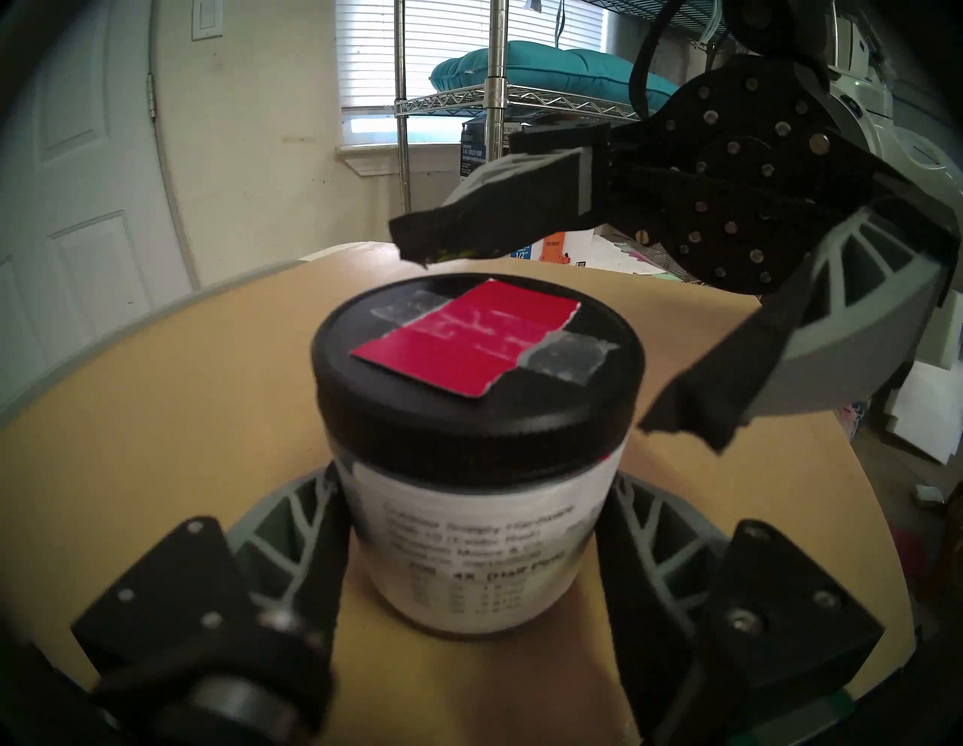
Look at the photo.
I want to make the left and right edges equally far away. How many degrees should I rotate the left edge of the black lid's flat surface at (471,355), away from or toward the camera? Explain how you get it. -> Normal (right, down, forward): x=0.04, y=-0.78, z=-0.62
Result: turn it away from the camera by 3 deg
